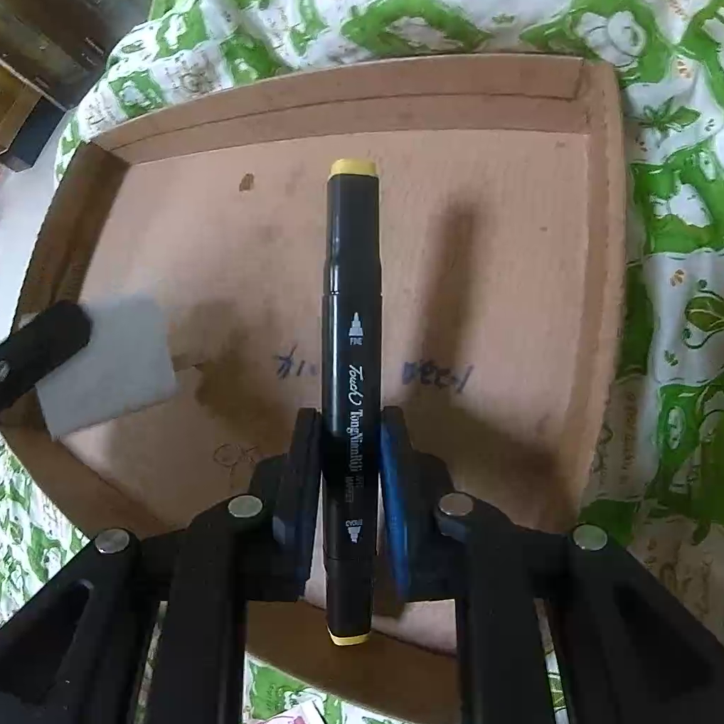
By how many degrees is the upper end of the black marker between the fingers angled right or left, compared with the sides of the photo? right by 1 degree
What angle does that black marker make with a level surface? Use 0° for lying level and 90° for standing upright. 13 degrees
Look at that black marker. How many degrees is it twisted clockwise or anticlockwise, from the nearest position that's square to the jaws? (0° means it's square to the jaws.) clockwise by 1 degree
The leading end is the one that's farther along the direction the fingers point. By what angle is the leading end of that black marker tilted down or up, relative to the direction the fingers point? up by 71 degrees
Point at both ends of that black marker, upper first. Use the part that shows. <356, 159> and <346, 644>
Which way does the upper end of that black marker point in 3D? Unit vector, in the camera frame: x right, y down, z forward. [0.02, -1.00, -0.06]
